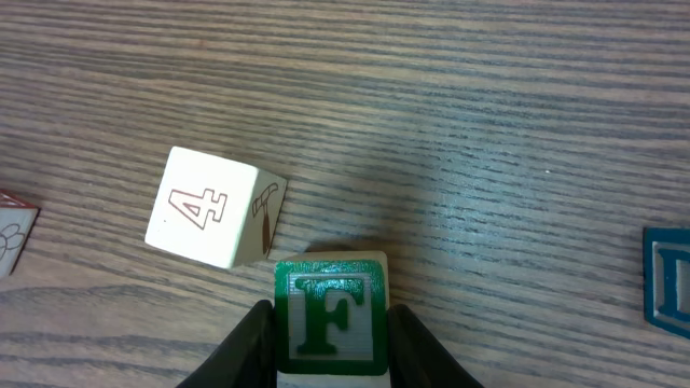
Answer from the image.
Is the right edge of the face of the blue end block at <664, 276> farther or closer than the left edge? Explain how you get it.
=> Normal (right, down, forward): [-0.99, -0.06, 0.14]
Result: Closer.
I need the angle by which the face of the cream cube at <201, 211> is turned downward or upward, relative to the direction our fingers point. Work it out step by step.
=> Normal (right, down, forward): [-0.15, -0.10, -0.98]
Fingers: [0.00, -0.42, 0.91]
Result: Up by 30°.
